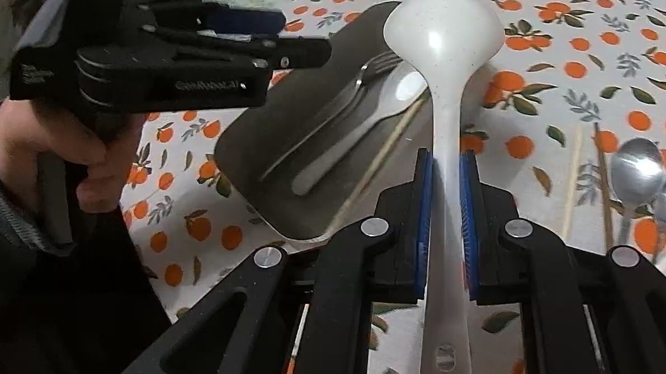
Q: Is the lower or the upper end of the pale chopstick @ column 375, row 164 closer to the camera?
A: Lower
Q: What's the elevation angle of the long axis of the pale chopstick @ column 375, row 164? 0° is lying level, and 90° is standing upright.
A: 1°
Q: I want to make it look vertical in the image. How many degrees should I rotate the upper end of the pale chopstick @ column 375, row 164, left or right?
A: Turn it left by 34°
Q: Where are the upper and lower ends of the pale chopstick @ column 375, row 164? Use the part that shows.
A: column 423, row 94 and column 328, row 233
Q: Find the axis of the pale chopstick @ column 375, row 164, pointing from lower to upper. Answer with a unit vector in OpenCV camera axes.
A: x=0.57, y=-0.79, z=0.21
